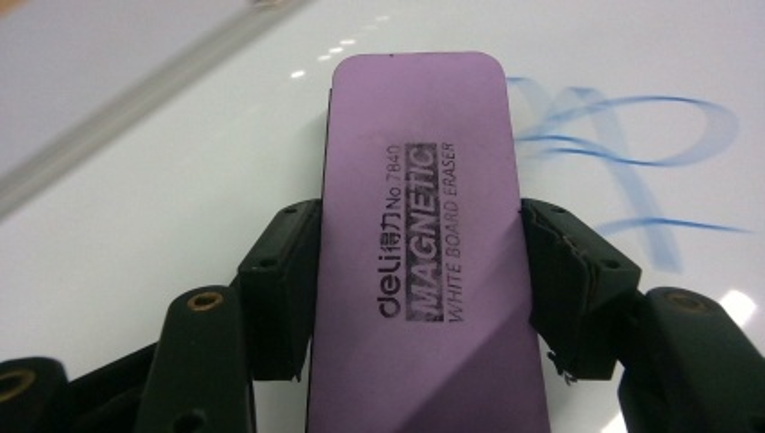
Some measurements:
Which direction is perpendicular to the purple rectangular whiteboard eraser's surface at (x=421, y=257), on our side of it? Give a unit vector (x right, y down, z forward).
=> [-0.03, -0.35, -0.94]
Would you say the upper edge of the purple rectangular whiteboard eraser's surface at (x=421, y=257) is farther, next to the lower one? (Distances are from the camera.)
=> Yes.
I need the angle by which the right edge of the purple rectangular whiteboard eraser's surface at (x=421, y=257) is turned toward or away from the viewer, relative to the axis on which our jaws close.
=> Toward by 2°.
